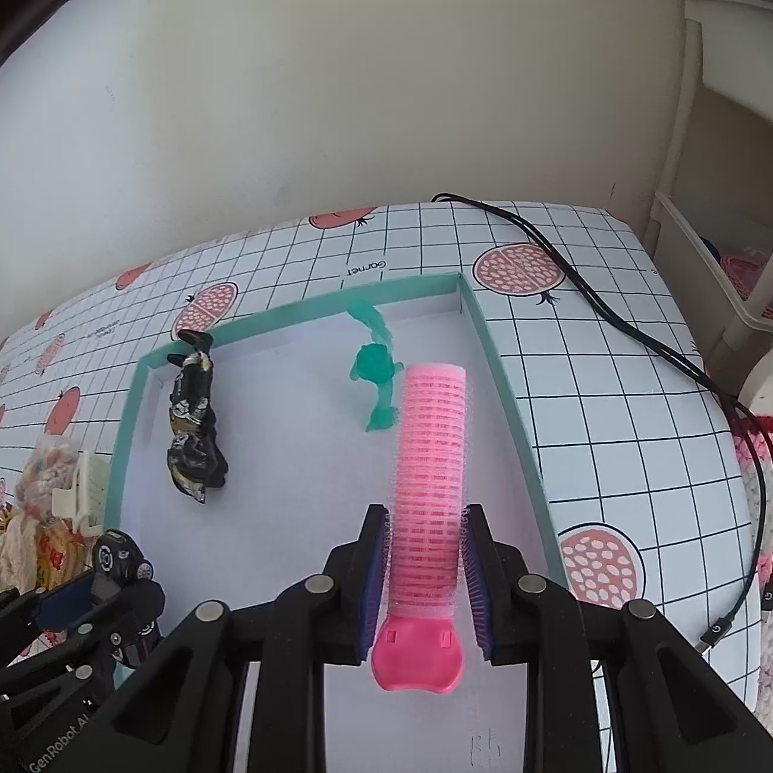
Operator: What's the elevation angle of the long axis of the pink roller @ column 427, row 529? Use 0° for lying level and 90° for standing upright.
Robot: 16 deg
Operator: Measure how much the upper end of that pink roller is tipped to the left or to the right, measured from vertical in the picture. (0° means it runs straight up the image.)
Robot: 3 deg right
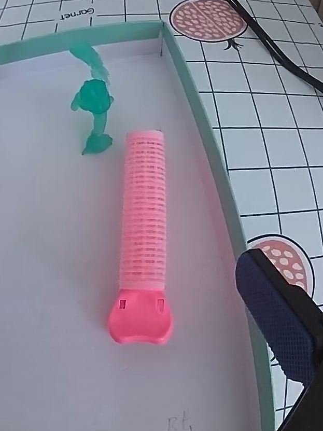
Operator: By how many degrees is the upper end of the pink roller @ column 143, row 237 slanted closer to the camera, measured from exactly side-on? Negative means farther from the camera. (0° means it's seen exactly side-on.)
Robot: -18
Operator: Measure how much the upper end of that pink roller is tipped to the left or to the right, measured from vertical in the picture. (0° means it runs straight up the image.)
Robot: 2 deg right
